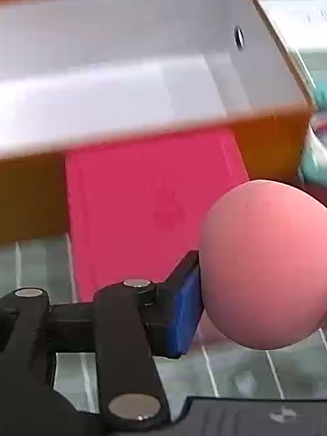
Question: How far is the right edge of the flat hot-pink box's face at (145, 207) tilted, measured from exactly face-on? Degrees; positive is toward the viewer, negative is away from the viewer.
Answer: 3

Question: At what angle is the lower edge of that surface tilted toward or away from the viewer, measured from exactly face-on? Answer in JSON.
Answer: {"direction": "toward", "degrees": 32}

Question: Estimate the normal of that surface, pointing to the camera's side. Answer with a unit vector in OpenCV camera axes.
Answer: [-0.02, -0.51, -0.86]

